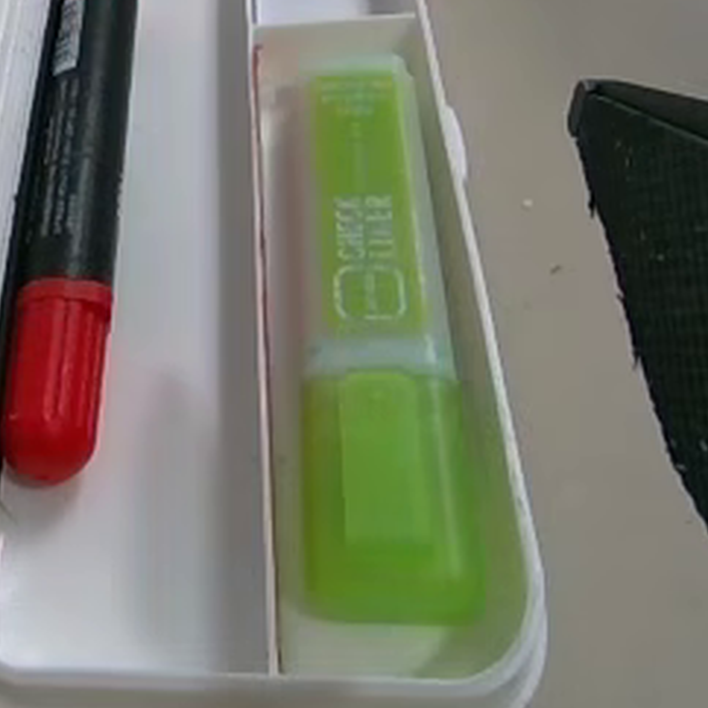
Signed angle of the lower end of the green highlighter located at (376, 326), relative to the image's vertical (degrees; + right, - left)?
5
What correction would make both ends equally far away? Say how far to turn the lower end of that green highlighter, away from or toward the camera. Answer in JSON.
{"turn": "away", "degrees": 36}
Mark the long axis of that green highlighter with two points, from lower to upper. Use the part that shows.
(400, 625) and (354, 58)
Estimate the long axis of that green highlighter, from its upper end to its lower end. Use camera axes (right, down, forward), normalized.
(0.03, 0.84, -0.54)
